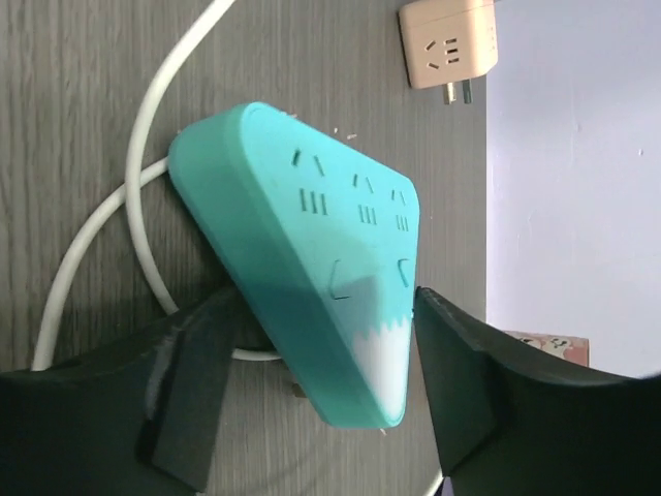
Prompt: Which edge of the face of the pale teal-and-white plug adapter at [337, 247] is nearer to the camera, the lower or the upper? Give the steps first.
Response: Normal (right, down, forward): (0.84, -0.17, -0.52)
Result: The lower edge.

